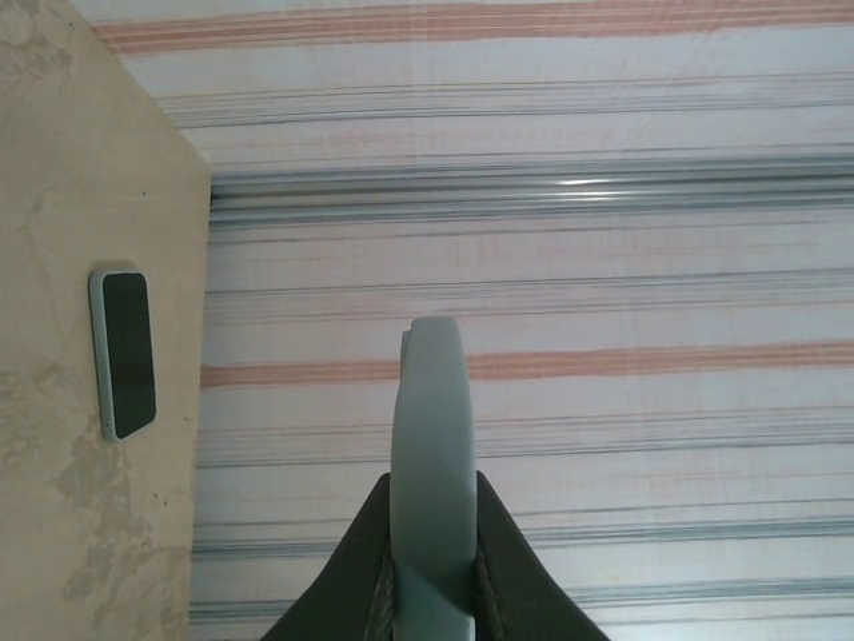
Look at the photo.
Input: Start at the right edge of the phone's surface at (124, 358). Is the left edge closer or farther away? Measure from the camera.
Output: Closer
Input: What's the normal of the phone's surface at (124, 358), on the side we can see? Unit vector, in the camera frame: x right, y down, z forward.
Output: [1.00, -0.02, -0.02]
